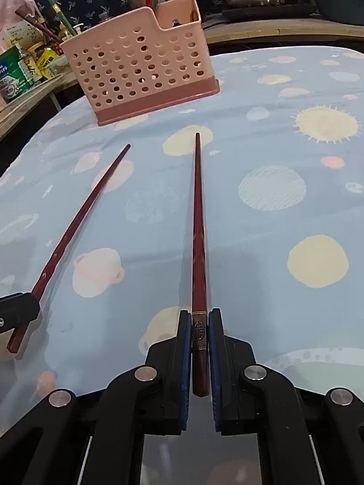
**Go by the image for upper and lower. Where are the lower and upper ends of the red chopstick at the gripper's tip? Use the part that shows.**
(x=201, y=396) and (x=197, y=133)

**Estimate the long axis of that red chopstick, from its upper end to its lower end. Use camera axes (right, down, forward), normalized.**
(-0.03, 0.68, -0.74)

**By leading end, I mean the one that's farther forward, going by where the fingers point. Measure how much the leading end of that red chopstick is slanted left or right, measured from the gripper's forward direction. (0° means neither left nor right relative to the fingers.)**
Left by 1 degree.

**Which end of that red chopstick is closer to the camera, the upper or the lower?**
Lower.

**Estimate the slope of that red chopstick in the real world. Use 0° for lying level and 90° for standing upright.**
8 degrees.

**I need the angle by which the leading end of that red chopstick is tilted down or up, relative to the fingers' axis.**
Up by 29 degrees.

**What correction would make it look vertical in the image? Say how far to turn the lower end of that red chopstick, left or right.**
Turn it left by 1 degree.

